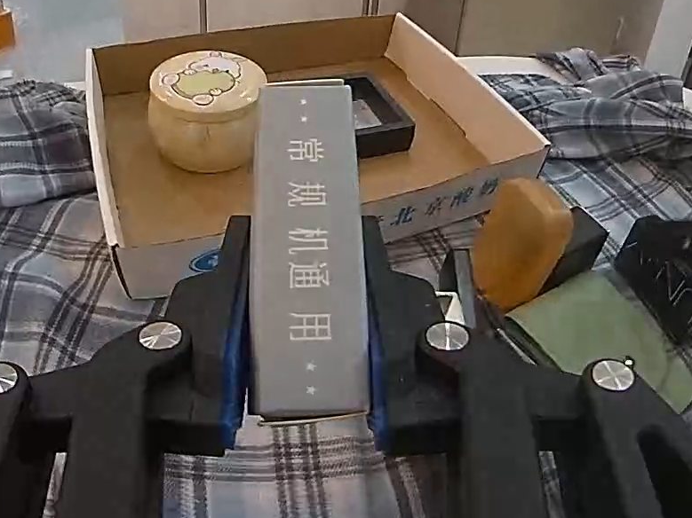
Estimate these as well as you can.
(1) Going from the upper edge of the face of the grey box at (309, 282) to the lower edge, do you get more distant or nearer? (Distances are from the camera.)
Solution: nearer
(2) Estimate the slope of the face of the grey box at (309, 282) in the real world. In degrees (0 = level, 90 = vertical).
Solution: 19 deg
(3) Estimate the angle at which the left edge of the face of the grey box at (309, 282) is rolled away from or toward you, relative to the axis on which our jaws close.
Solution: 1 deg away
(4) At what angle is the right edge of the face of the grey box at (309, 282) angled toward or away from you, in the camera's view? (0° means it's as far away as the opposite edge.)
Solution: 0 deg
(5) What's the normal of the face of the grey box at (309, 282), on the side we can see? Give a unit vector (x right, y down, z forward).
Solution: [0.06, -0.39, -0.92]
